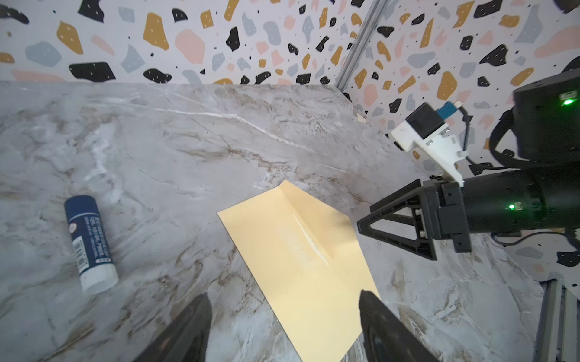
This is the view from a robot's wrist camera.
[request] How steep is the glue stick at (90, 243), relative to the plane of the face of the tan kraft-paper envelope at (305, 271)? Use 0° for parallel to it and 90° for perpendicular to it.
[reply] 1°
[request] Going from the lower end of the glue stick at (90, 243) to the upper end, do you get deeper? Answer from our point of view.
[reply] yes
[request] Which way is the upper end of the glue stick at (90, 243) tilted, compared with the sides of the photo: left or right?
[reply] left
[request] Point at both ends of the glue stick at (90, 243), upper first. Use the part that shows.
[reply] (78, 195) and (101, 291)
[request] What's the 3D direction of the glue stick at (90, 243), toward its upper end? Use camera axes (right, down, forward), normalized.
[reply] x=-0.57, y=-0.73, z=0.38
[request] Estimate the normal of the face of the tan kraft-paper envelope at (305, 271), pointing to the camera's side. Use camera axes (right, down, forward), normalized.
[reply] x=0.32, y=-0.64, z=-0.70
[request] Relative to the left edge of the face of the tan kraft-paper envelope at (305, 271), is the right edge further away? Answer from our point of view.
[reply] yes
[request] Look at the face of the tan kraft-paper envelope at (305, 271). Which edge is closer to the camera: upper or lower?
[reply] the lower edge
